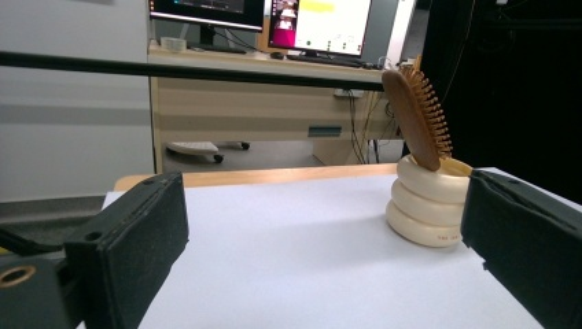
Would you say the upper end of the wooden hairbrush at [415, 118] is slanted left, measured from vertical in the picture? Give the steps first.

Ends: upper [395, 66]; lower [435, 170]
Result: yes

